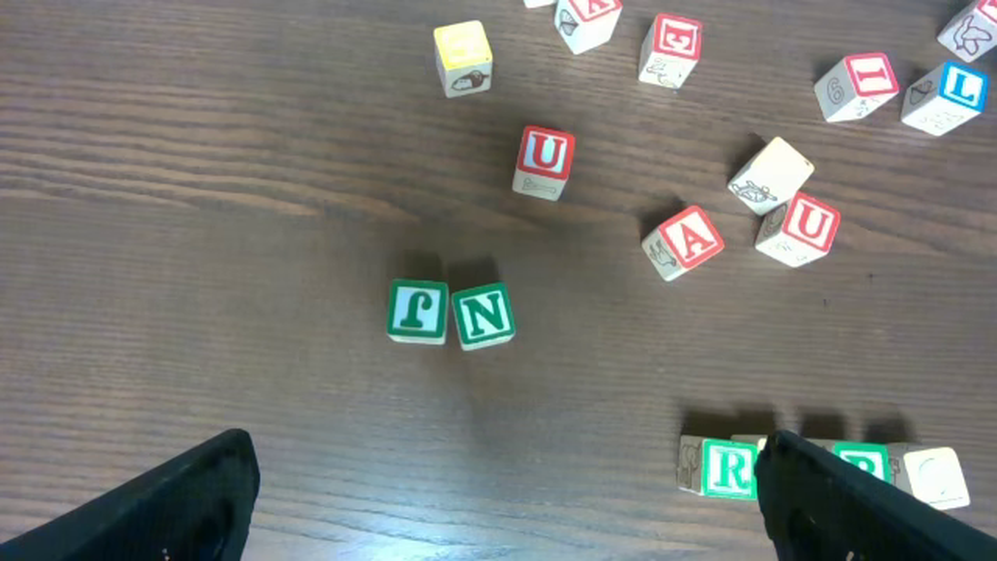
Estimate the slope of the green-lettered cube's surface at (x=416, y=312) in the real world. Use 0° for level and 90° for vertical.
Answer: 1°
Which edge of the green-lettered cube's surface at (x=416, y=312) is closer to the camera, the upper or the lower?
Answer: lower
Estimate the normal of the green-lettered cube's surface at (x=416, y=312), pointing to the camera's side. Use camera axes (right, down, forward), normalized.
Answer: (0.06, -0.24, -0.97)
